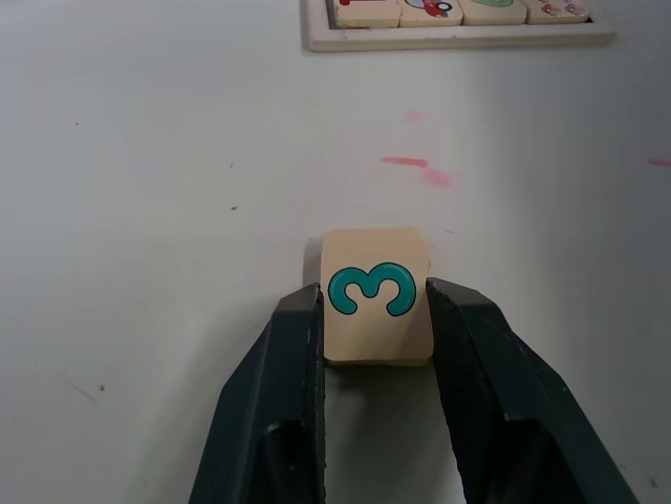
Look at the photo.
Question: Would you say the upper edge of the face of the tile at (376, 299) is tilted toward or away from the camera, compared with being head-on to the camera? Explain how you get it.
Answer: Normal (right, down, forward): [-0.02, -0.43, -0.90]
Result: away

